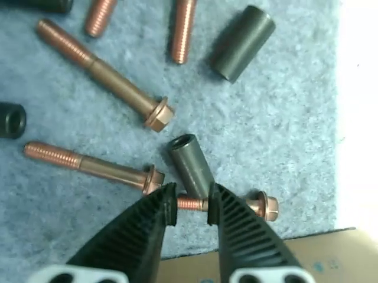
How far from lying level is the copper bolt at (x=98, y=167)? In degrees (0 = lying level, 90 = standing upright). 5°
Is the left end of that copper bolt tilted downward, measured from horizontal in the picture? no
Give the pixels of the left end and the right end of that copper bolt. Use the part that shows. (x=24, y=146) and (x=161, y=186)
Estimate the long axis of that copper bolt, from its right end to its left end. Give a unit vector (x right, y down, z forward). (-0.95, -0.30, -0.10)
